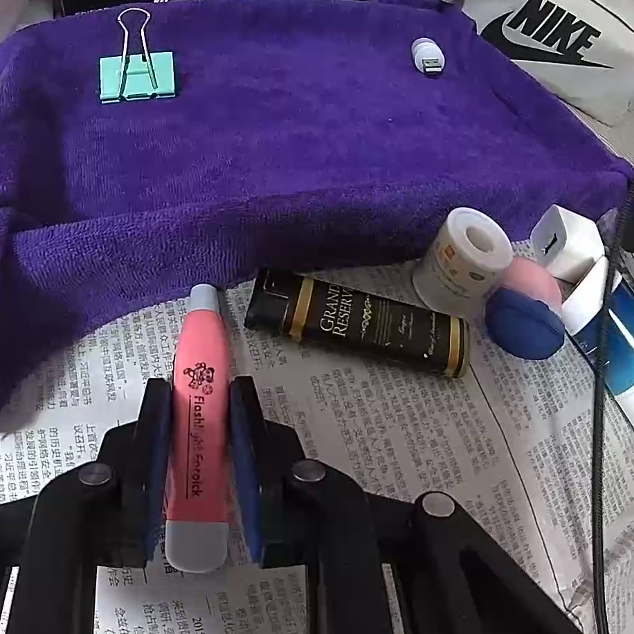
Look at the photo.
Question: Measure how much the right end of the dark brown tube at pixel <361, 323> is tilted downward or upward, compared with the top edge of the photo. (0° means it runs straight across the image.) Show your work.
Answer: Ends: right <471, 351>; left <250, 295>
Result: 14 degrees down

